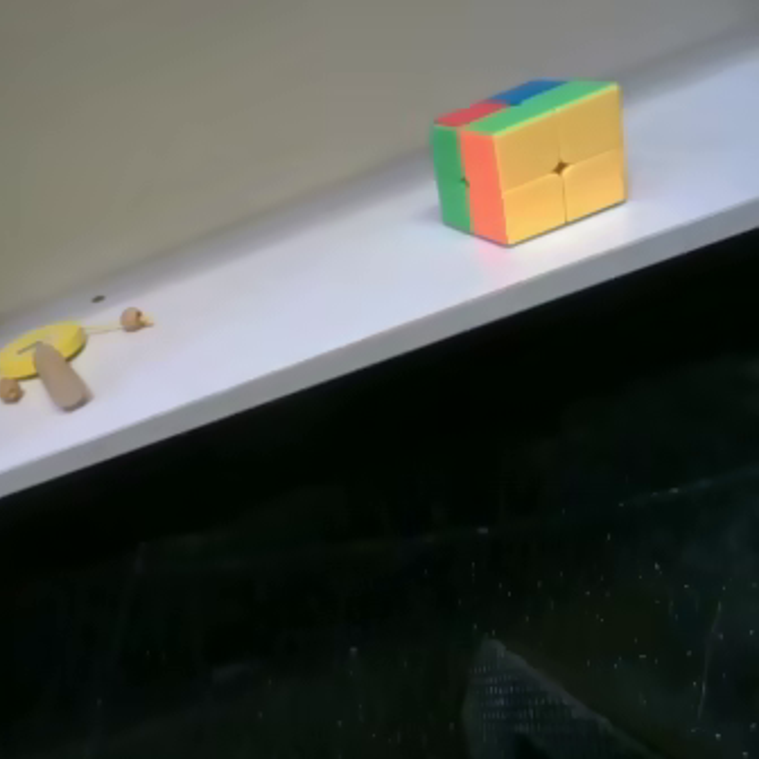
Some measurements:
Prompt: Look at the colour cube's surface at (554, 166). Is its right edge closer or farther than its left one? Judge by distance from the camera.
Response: Farther

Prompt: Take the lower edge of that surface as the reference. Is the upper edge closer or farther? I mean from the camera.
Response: Closer

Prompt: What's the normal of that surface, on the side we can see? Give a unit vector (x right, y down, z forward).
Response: (0.41, 0.42, -0.81)

